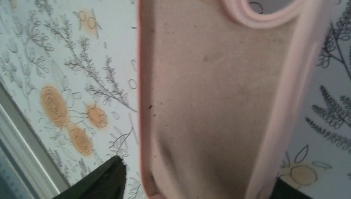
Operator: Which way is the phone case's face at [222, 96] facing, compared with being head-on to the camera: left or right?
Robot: Left
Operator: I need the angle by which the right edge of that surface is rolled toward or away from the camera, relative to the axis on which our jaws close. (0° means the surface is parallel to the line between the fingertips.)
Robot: 25 deg toward the camera
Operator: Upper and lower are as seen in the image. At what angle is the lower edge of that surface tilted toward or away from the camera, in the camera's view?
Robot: 15 deg away from the camera
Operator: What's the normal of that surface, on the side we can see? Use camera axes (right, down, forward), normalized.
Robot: x=-0.45, y=0.27, z=-0.85
